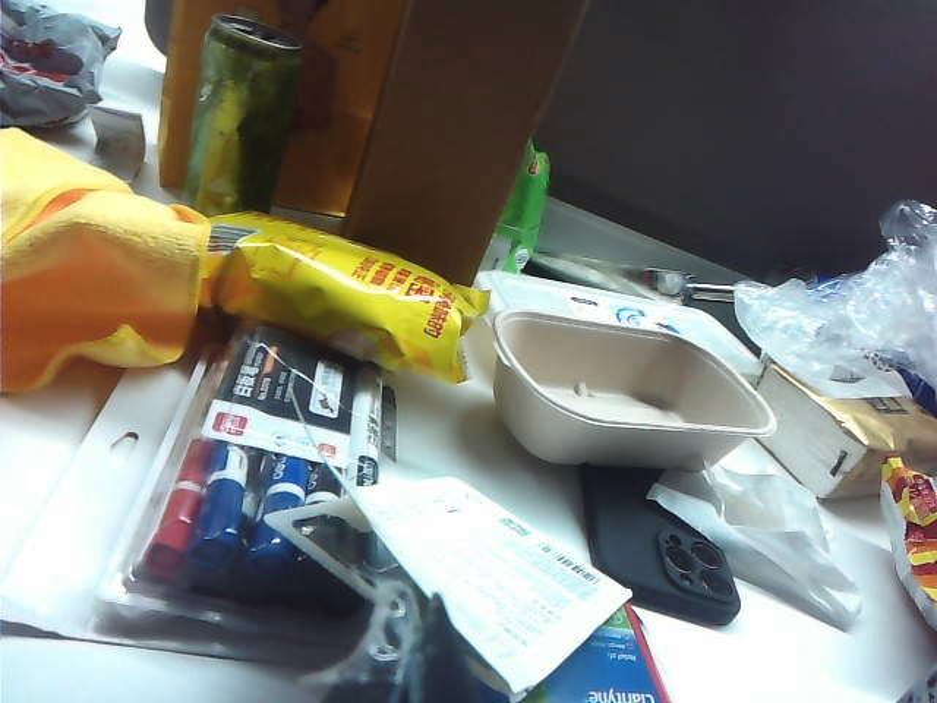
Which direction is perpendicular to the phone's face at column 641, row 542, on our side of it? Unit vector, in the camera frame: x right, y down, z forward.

[0.29, -0.81, -0.50]

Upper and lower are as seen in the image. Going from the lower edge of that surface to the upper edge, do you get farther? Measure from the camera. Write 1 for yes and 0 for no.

1

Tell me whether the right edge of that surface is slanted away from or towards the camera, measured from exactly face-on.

Away

